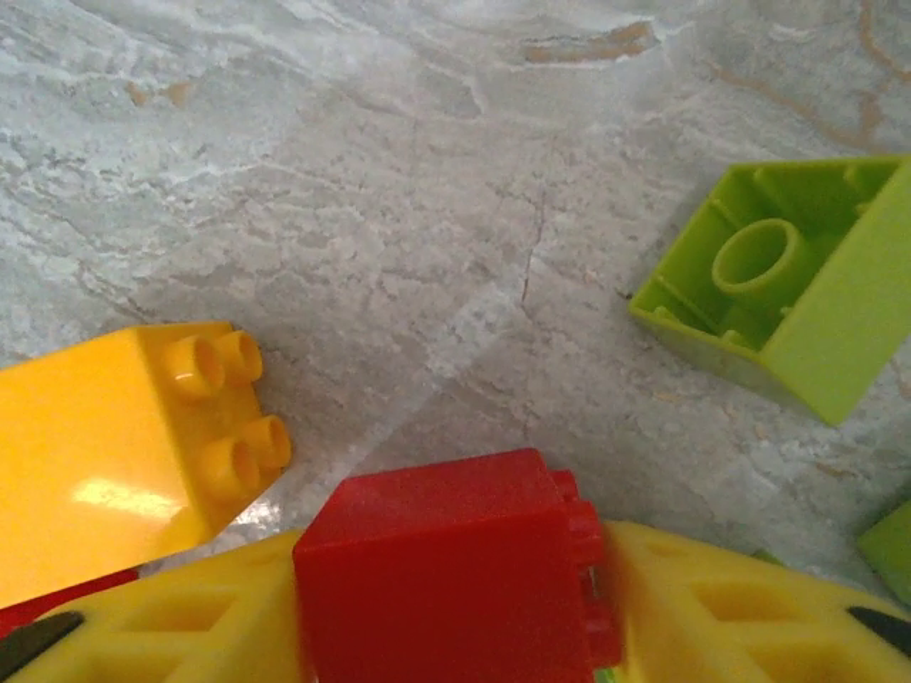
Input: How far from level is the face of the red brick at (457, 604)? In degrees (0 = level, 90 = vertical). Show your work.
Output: Normal (right, down, forward): [0.03, 0.06, -1.00]
Up: [-0.02, 0.06, -1.00]
Result: 3°
